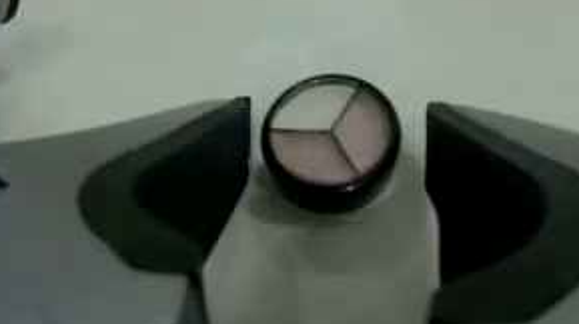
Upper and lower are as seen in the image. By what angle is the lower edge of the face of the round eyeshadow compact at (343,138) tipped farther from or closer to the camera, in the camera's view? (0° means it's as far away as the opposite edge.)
Closer to the camera by 35 degrees
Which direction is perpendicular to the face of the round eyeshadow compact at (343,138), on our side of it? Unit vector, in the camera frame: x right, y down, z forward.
[-0.14, -0.52, -0.84]
